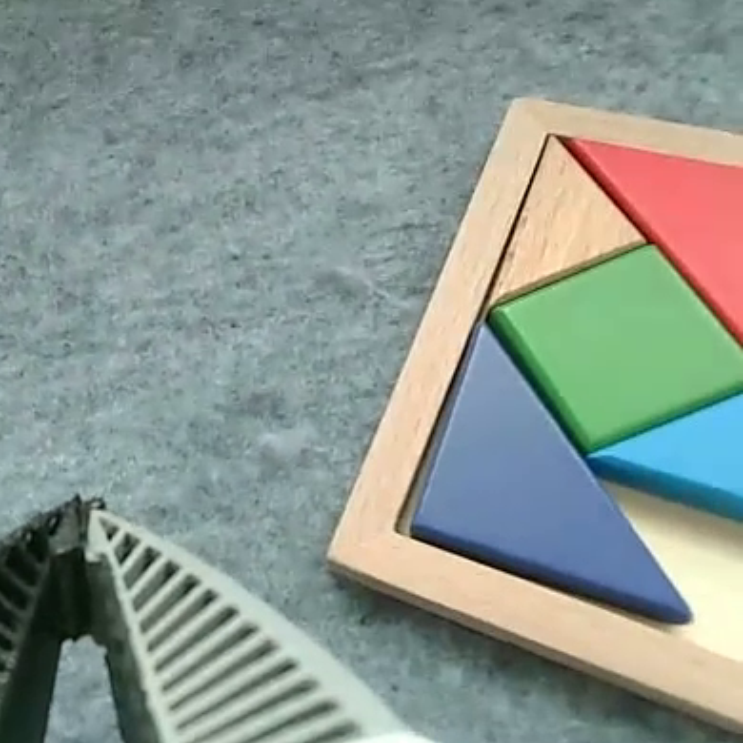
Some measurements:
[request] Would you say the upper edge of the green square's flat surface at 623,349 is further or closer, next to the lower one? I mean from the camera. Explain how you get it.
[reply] Normal (right, down, forward): (0.00, -0.47, -0.88)
Result: further
